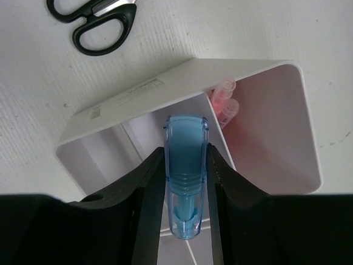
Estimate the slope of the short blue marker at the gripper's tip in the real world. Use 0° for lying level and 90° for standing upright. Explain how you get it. Ends: upper column 184, row 115; lower column 187, row 239
Axis, lower to upper (right, down, forward): (-0.03, -0.96, -0.28)
Up: (0.29, 0.31, -0.90)
Result: 3°.
